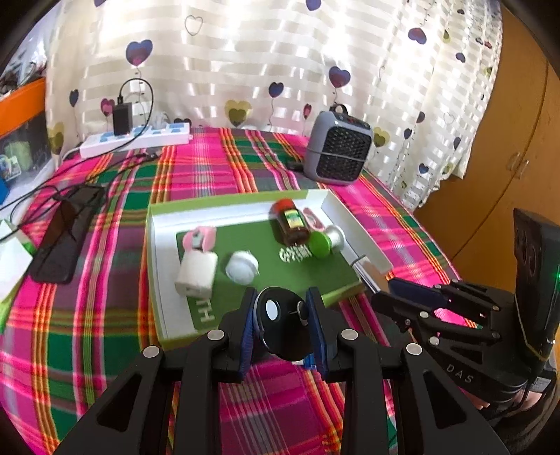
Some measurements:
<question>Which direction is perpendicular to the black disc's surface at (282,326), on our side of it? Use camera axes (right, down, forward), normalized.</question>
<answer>x=0.57, y=-0.41, z=-0.71</answer>
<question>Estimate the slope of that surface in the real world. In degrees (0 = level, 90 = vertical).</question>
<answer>26 degrees</answer>
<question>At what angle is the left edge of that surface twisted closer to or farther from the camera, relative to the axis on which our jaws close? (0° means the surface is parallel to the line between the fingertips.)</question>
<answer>closer by 34 degrees</answer>
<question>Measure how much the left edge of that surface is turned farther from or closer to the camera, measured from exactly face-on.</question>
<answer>closer by 35 degrees</answer>
